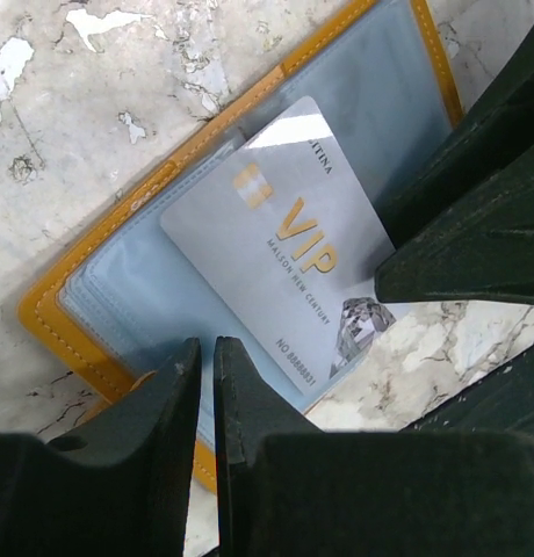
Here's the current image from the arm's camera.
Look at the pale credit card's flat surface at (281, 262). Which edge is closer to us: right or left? Left.
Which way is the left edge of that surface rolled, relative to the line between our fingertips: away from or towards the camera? Towards.
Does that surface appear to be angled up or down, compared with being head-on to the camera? Down.
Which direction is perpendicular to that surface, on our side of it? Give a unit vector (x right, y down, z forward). (0.43, 0.31, -0.85)
